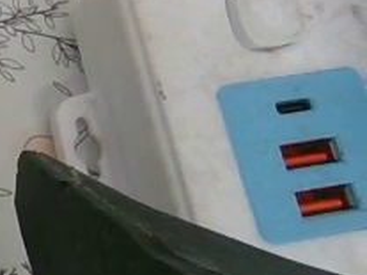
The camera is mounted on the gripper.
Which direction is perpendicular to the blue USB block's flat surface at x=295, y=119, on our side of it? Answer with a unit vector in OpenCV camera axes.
[0.49, -0.17, -0.85]
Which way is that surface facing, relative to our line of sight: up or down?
up
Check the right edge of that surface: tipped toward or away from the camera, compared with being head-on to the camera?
away
